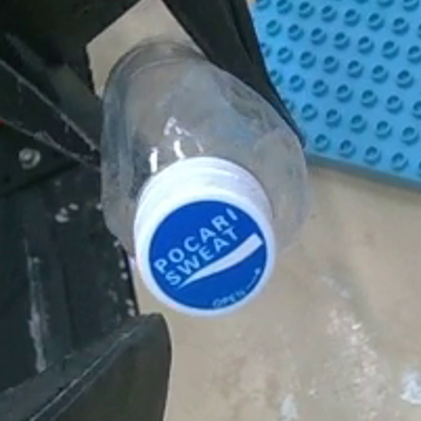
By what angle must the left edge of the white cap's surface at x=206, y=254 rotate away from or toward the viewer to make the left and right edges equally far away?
Turn it 2 degrees away from the viewer

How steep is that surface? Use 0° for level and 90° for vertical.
48 degrees

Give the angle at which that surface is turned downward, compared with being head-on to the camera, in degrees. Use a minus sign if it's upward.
18

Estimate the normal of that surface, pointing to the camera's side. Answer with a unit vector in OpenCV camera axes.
[0.03, 0.27, -0.96]

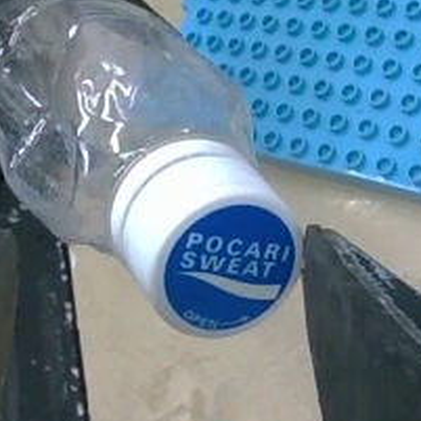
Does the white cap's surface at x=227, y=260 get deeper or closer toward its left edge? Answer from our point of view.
Closer

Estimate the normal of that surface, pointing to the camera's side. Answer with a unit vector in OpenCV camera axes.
[0.37, 0.41, -0.83]

